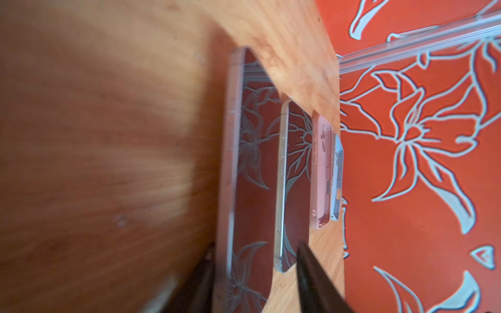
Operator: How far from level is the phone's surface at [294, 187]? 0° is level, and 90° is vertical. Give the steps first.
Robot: Normal (right, down, forward): [0.80, 0.00, -0.60]
Up: [0.80, -0.02, -0.60]
Result: 1 degree
